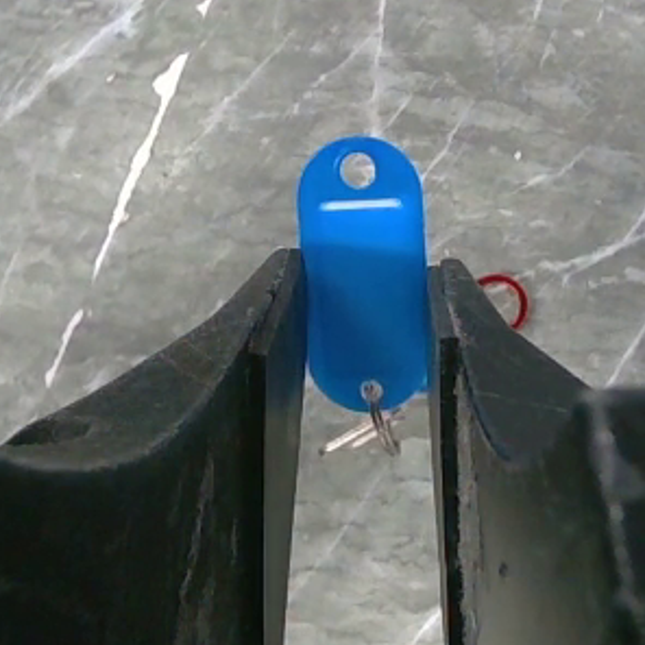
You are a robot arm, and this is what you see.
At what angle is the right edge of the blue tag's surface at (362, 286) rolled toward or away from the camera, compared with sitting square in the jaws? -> toward the camera by 2 degrees
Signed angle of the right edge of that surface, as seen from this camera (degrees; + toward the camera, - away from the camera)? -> 5
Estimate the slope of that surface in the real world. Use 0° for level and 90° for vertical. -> 27 degrees
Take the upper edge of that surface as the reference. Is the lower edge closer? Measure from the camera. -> no
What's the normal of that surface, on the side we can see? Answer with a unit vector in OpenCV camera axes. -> (-0.12, 0.28, -0.95)
